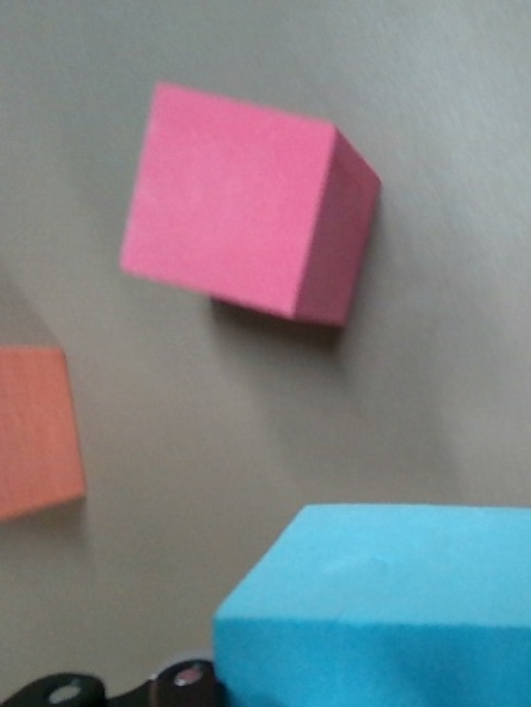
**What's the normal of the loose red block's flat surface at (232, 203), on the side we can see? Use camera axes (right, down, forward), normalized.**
x=-0.37, y=-0.01, z=-0.93

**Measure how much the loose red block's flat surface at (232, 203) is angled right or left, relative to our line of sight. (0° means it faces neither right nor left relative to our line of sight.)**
Left by 24°.

